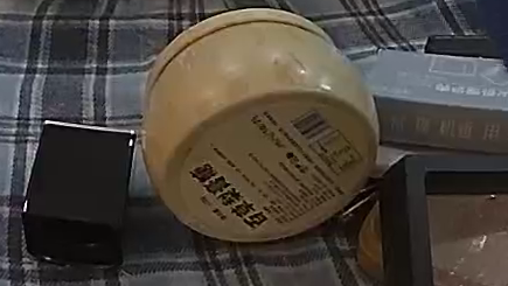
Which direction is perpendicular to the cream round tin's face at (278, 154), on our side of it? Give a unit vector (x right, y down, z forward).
(0.20, 0.67, -0.71)

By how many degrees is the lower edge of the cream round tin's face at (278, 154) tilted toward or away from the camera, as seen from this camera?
Away from the camera by 44 degrees.

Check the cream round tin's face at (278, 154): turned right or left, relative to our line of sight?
Right.

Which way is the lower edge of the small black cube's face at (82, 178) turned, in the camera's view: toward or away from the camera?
Toward the camera.

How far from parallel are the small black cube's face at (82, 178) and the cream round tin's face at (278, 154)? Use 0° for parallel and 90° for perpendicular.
83 degrees.

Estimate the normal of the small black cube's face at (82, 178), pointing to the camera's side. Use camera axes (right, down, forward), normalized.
(0.10, -0.65, -0.76)

